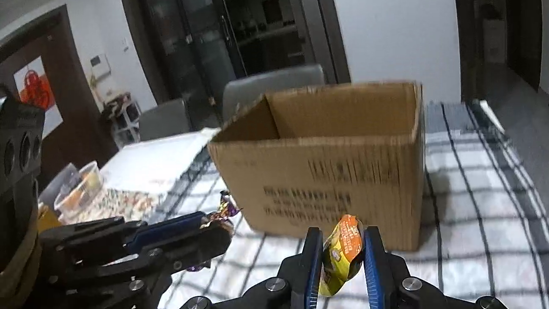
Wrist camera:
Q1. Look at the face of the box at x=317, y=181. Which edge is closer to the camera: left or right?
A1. Right.

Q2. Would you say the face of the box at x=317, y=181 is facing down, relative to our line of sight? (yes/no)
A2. Yes.

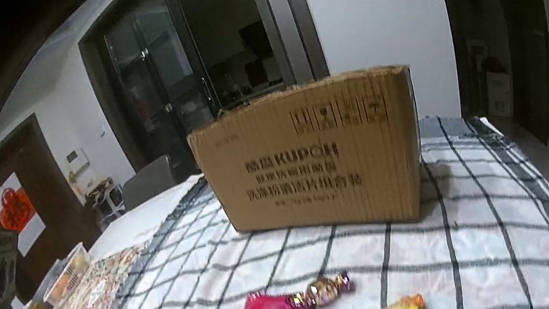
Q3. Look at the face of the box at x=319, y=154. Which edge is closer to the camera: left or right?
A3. Right.

